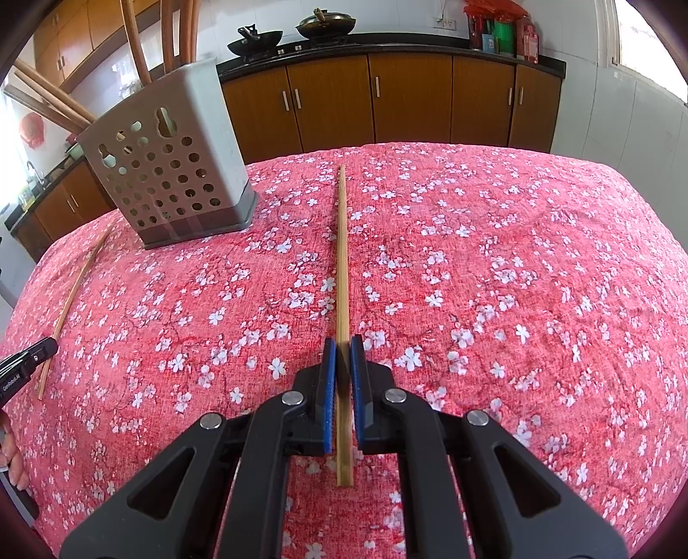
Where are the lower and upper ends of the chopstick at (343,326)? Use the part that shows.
(344,486) and (342,164)

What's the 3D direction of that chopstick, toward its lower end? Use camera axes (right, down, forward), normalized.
[0.01, 0.77, -0.64]

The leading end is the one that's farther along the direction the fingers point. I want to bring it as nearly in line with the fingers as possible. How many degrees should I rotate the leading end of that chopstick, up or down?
turn it down by 36°

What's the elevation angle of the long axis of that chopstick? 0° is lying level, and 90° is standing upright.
2°

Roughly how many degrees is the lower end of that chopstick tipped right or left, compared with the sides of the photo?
0°

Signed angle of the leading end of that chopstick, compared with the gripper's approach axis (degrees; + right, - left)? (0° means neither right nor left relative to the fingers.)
0

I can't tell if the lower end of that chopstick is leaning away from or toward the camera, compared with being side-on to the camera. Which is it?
toward

